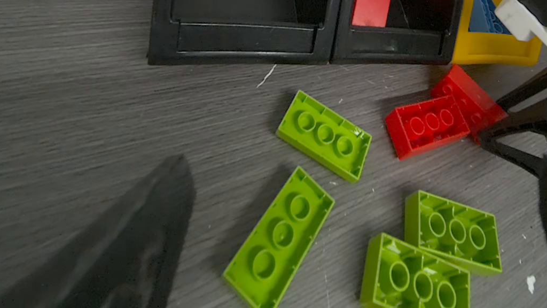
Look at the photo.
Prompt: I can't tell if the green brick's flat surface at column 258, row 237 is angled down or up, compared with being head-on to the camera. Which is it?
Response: up

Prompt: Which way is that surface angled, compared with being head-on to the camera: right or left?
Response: right

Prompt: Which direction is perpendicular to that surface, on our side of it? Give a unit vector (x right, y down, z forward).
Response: [0.29, -0.29, -0.91]

